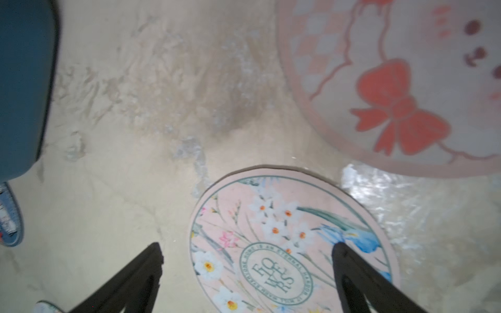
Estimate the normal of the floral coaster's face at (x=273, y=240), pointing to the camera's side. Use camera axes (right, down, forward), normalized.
x=-0.28, y=0.26, z=-0.93
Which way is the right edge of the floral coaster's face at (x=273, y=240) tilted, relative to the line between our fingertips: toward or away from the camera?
toward the camera
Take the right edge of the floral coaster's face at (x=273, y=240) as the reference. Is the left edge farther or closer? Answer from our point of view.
farther
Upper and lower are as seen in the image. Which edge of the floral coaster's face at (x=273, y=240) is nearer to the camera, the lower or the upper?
the upper edge
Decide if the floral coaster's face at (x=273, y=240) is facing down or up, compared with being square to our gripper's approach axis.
up
